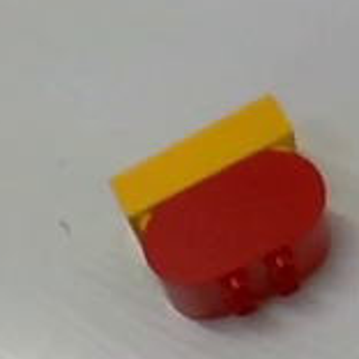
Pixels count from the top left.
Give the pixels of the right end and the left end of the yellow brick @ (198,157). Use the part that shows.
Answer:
(284,111) and (119,200)
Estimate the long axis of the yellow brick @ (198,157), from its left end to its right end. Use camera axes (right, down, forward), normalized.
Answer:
(0.89, -0.46, 0.06)
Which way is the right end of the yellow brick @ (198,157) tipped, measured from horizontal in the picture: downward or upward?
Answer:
Up.
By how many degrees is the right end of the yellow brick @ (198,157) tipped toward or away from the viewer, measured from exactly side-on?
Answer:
Away by 5°.
